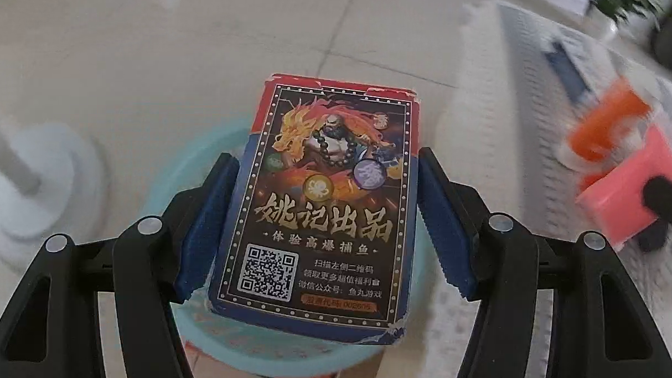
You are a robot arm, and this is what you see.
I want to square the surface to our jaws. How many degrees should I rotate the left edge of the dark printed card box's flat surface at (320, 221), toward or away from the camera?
Turn it toward the camera by 1°.
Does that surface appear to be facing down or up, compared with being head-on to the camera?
Up.
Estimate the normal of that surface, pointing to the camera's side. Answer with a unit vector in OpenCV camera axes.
[0.02, -0.36, -0.93]
